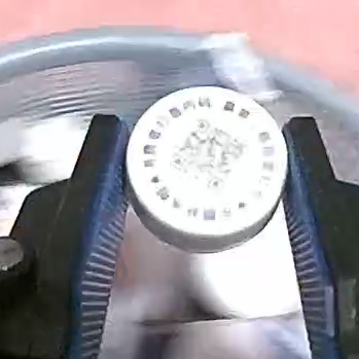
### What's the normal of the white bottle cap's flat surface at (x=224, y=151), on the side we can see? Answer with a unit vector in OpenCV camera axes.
(0.03, -0.28, -0.96)

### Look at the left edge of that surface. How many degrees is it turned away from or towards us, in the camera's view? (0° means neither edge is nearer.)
6° towards us.

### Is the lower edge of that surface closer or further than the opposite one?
Closer.

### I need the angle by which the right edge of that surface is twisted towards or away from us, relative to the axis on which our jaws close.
4° away from us.

